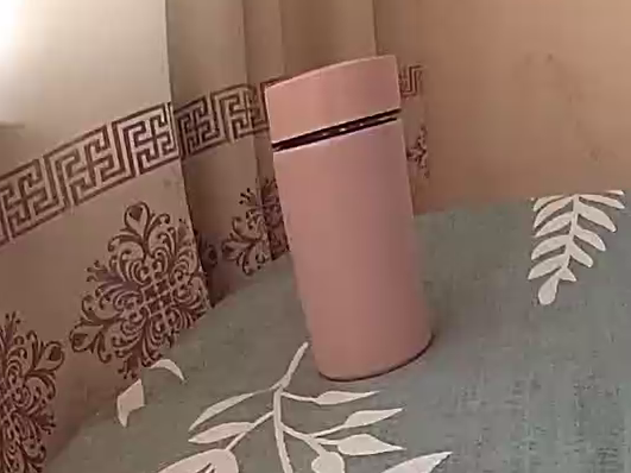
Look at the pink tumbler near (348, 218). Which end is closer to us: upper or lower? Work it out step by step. Ends: lower (370, 375); upper (337, 63)
Axis, upper to lower (right, down, forward): [0.19, 0.96, 0.20]
Result: the upper end
